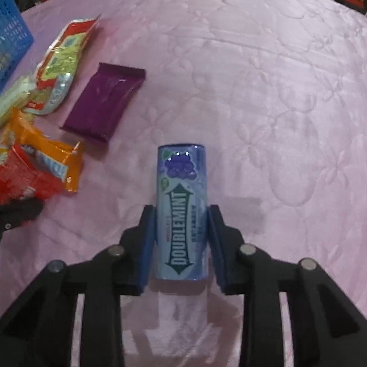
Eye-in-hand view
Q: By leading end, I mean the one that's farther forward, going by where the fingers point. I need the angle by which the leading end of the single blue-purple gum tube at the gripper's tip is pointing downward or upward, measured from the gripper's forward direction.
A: 59° up
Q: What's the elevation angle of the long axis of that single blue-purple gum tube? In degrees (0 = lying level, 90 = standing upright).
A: 3°
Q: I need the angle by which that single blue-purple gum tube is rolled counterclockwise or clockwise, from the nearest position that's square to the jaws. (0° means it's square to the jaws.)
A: 1° CCW
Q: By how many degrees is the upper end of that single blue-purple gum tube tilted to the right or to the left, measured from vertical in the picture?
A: 1° left
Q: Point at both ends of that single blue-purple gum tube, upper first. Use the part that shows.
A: (x=180, y=143) and (x=182, y=281)
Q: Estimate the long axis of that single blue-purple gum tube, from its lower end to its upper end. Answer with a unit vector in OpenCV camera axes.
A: [-0.02, -0.99, 0.17]
